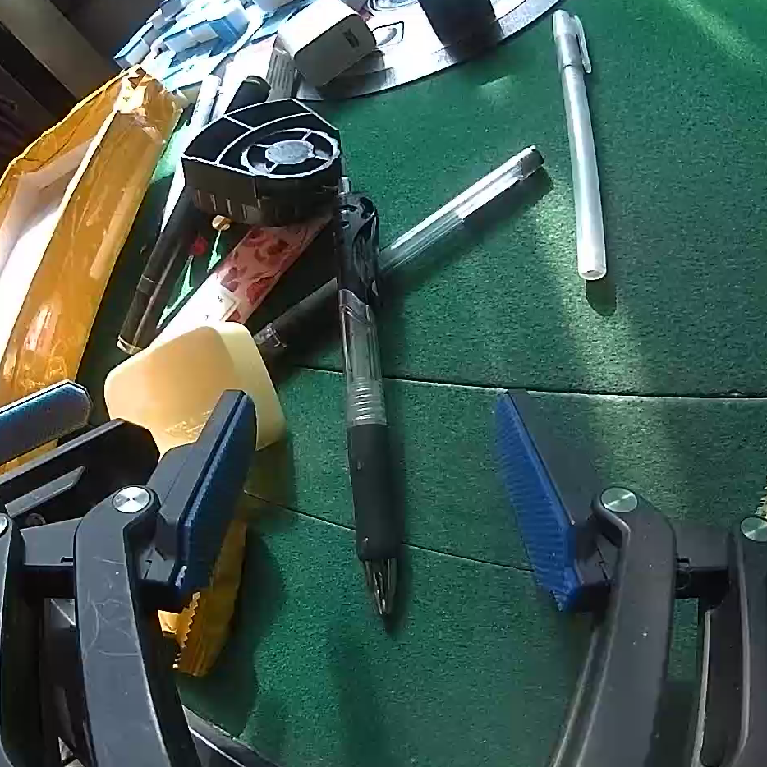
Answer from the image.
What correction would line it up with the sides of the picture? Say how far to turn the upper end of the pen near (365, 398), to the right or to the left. Turn it 5 degrees right
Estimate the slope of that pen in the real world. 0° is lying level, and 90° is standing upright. 5 degrees
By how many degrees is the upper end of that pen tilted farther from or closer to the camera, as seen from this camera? 23 degrees farther
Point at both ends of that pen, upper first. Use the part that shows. (348, 177) and (383, 616)
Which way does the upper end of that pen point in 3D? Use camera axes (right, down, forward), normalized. (-0.09, -0.94, 0.34)
